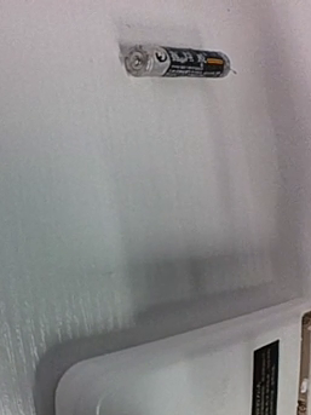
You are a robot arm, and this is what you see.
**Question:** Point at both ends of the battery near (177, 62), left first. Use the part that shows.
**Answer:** (125, 61) and (230, 67)

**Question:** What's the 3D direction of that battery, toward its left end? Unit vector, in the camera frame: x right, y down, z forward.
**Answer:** x=-0.74, y=0.20, z=-0.64

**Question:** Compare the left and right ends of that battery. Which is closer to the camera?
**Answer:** left

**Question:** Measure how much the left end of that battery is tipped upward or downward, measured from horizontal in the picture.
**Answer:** 3° up

